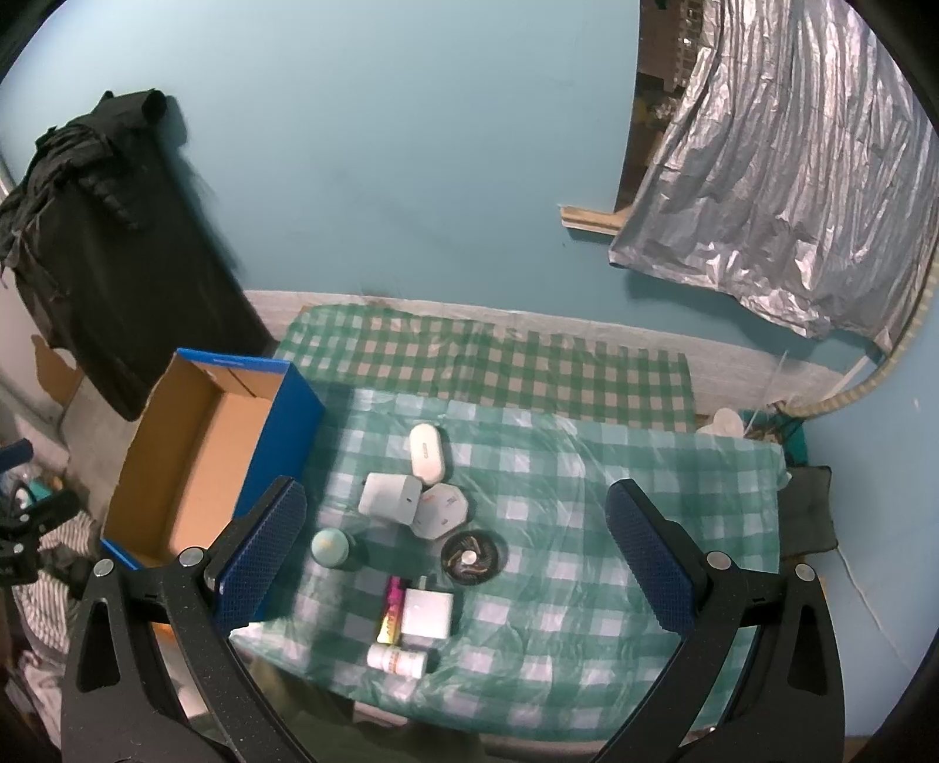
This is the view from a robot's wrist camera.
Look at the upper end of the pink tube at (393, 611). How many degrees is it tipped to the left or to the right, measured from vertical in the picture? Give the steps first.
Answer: Ends: upper (399, 577); lower (387, 645)
Result: right by 10°
